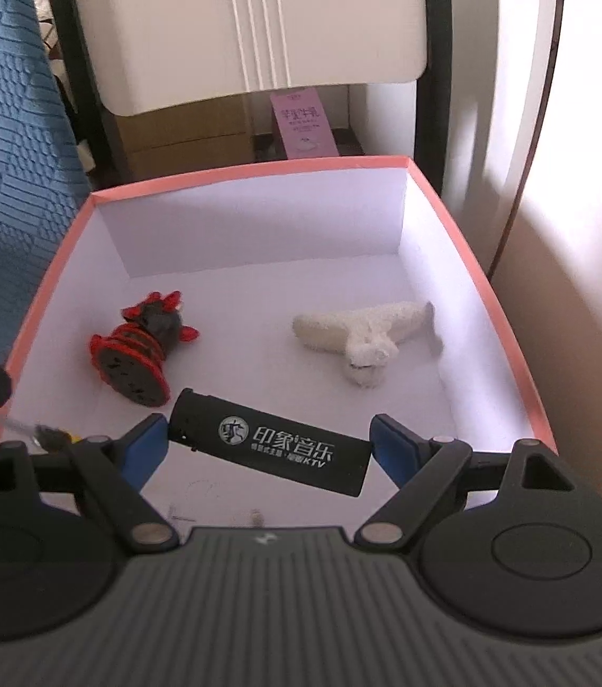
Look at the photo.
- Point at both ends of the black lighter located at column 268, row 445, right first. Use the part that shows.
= column 366, row 473 and column 171, row 412
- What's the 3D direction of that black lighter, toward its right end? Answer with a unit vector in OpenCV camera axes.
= [0.96, 0.27, -0.07]
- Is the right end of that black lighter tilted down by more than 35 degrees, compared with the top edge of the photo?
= no
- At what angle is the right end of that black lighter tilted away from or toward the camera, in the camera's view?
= 4 degrees toward the camera
